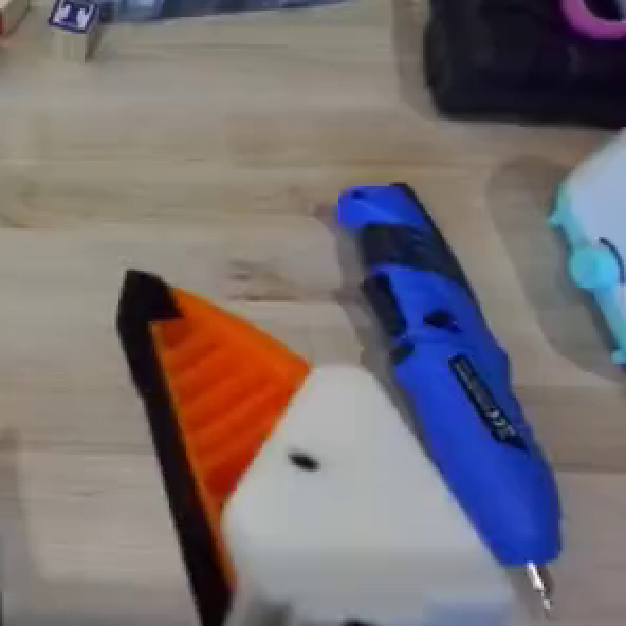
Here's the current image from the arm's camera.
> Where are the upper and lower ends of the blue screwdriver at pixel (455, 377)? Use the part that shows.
(371, 181) and (556, 611)
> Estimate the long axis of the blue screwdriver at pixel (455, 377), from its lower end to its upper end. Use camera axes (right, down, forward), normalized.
x=-0.28, y=-0.91, z=0.32
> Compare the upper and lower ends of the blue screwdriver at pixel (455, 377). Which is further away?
upper
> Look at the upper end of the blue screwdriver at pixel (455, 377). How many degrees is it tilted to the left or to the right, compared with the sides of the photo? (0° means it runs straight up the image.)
23 degrees left
